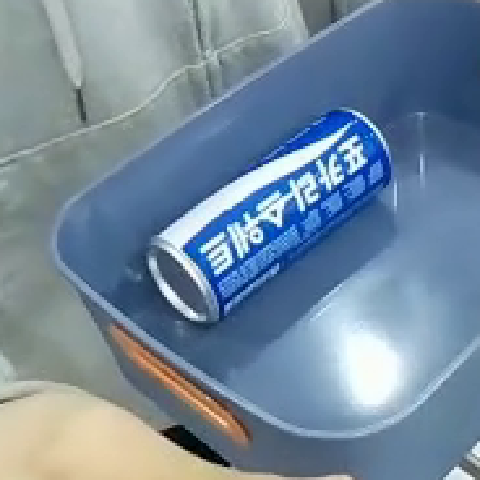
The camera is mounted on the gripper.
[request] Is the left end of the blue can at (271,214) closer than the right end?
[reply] yes
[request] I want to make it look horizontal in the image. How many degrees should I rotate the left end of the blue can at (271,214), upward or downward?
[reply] turn it up by 38°
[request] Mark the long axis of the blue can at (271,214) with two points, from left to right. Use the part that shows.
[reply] (165,298) and (379,133)
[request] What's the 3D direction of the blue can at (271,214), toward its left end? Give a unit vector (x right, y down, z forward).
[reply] (-0.72, 0.56, -0.41)
